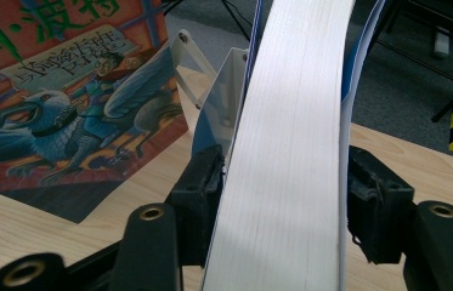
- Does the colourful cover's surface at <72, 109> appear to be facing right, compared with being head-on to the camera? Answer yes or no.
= Yes.
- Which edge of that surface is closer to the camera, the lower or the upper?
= The upper edge.
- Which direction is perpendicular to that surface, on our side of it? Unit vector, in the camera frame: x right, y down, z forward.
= x=0.73, y=0.60, z=-0.33
